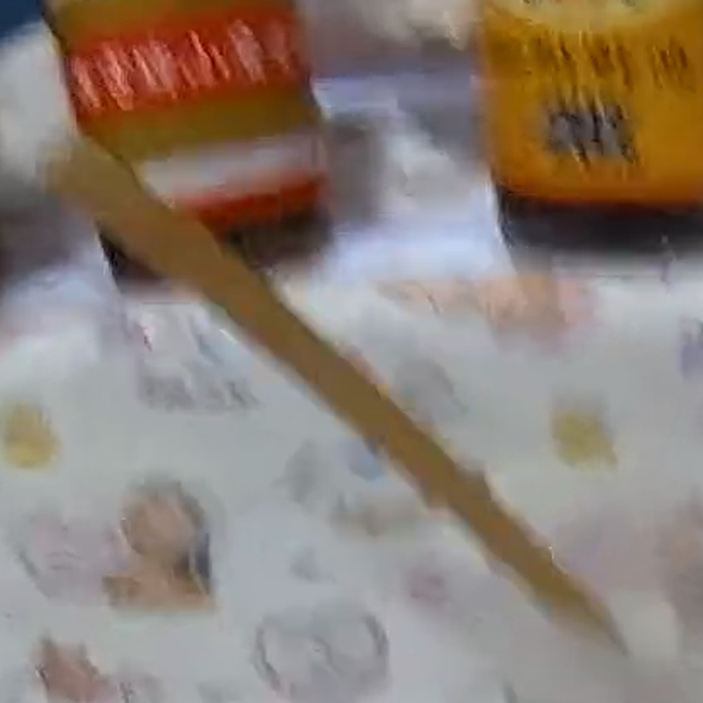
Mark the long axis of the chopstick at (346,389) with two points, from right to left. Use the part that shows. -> (616,653) and (55,154)
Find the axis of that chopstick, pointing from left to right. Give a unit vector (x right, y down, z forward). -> [0.65, 0.62, 0.44]
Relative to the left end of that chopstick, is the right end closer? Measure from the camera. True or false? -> false
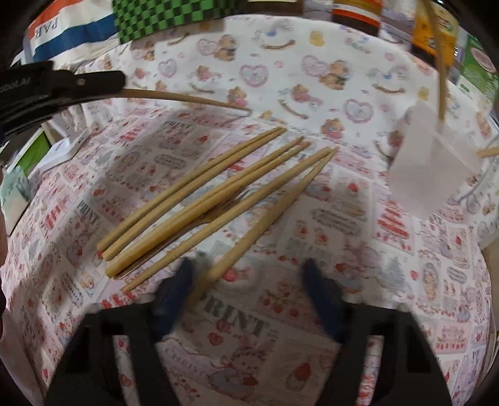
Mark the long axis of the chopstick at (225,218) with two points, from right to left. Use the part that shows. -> (329,147) and (123,290)
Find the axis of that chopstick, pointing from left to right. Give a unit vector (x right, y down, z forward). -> [0.76, -0.52, 0.40]
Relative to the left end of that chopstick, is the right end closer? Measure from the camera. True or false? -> false
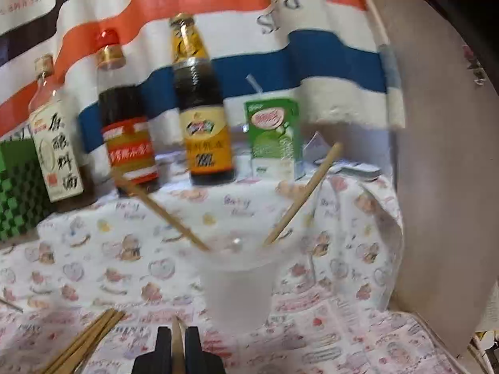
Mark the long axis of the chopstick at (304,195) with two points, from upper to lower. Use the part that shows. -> (340,143) and (265,246)
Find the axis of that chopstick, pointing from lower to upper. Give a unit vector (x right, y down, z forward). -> [0.55, -0.81, -0.18]
